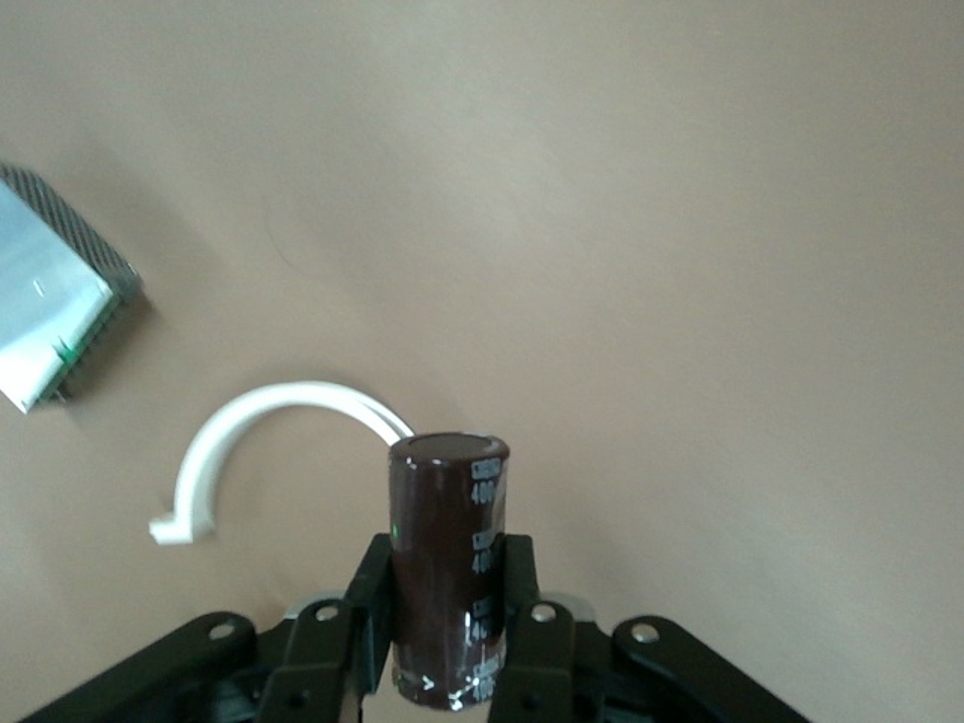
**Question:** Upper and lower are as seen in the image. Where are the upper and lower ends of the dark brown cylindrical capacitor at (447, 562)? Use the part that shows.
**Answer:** (446, 432) and (447, 710)

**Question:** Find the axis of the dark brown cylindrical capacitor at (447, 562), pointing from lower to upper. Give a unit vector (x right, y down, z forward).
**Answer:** [0.01, -1.00, -0.09]

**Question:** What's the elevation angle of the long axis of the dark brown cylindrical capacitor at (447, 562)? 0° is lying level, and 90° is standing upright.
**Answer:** 2 degrees.

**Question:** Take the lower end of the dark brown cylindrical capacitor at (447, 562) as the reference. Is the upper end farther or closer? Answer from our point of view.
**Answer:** Closer.

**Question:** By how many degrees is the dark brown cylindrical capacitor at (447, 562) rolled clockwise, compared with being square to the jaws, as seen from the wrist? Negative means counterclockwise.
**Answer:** 1

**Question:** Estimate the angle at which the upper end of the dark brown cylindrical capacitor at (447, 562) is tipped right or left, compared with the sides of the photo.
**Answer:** 0 degrees.

